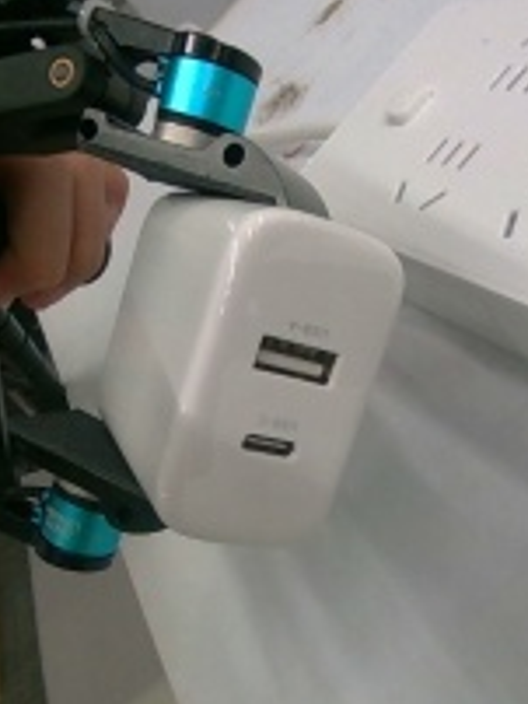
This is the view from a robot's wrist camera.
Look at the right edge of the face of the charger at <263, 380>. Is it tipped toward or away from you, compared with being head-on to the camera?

away from me

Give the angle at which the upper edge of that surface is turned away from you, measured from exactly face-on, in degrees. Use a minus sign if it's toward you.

-16

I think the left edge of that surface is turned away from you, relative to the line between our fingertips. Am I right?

nope

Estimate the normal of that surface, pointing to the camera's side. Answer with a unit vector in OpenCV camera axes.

(0.22, 0.24, -0.94)

